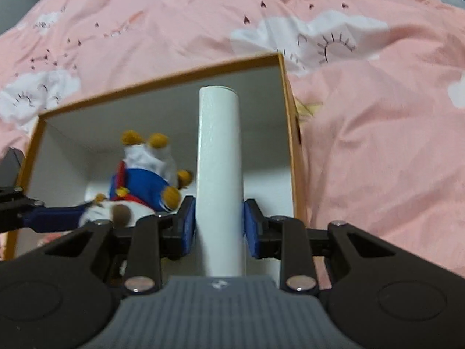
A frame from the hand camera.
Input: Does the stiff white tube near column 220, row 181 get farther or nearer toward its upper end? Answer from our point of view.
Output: Farther.
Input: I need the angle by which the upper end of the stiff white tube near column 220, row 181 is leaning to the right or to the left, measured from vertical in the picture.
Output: Right by 1 degree.
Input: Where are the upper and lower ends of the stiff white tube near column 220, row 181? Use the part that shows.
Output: column 222, row 86 and column 217, row 276
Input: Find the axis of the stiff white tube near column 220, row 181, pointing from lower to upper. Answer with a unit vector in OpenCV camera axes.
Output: [0.00, -0.93, 0.38]
